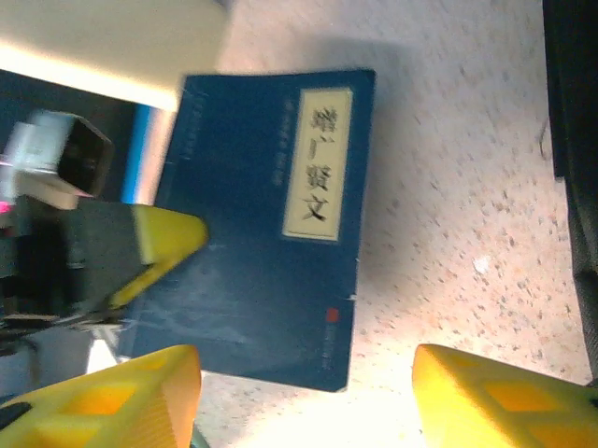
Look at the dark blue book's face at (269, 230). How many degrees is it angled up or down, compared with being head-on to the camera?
14 deg up
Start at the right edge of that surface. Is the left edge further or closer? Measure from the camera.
further
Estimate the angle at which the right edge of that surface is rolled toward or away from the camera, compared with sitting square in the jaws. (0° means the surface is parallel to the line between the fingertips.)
11 deg toward
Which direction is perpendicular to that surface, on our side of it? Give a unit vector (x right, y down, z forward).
(-0.21, -0.25, -0.94)
